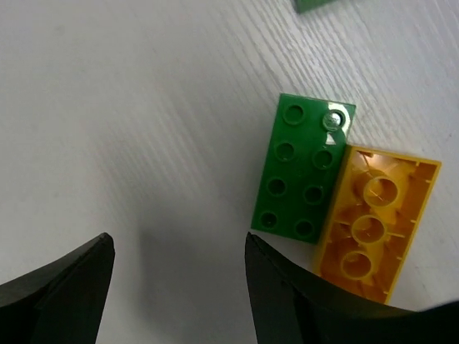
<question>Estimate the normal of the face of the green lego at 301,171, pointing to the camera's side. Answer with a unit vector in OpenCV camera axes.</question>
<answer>x=-0.18, y=0.15, z=-0.97</answer>
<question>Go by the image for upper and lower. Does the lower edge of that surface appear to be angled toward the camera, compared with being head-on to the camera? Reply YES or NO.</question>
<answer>NO</answer>
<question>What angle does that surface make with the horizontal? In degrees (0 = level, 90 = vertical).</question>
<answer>1 degree</answer>
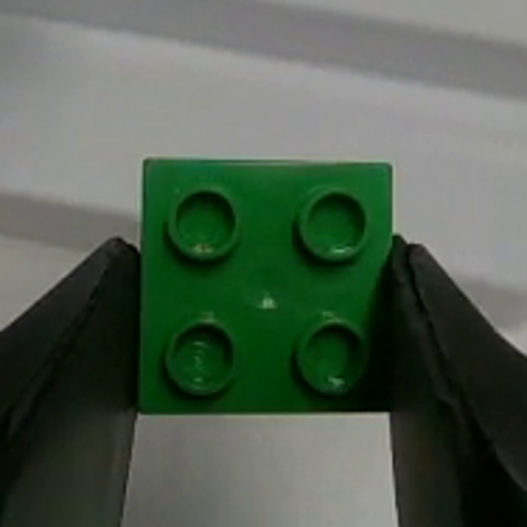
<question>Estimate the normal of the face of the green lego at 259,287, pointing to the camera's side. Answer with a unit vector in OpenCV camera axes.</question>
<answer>x=0.03, y=-0.03, z=-1.00</answer>
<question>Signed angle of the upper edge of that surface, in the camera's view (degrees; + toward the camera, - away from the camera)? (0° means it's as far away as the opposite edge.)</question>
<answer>-1</answer>
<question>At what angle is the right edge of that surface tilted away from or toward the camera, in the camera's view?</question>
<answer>1 degree away</answer>
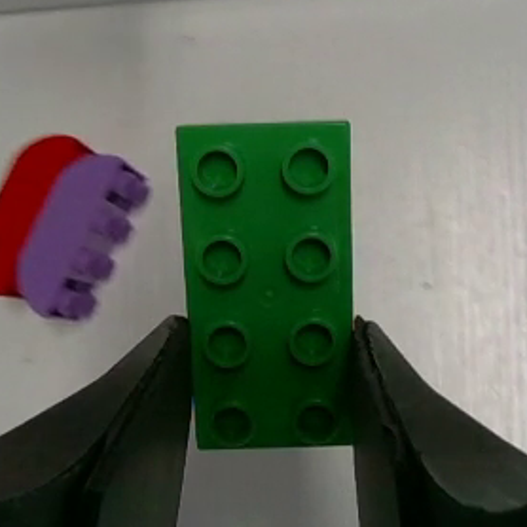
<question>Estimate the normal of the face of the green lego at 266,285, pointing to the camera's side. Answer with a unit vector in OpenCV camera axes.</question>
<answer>x=0.02, y=0.15, z=-0.99</answer>
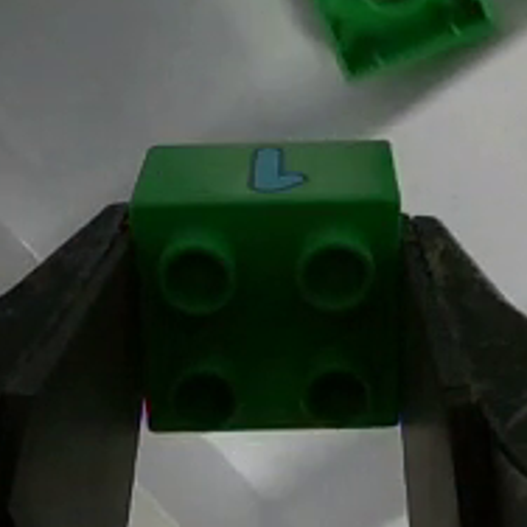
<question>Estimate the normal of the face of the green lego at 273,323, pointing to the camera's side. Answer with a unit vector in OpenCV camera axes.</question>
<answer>x=-0.04, y=0.43, z=-0.90</answer>
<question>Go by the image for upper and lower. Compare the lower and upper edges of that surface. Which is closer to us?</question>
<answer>Upper</answer>
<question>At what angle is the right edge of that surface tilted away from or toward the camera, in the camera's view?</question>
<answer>2 degrees toward</answer>
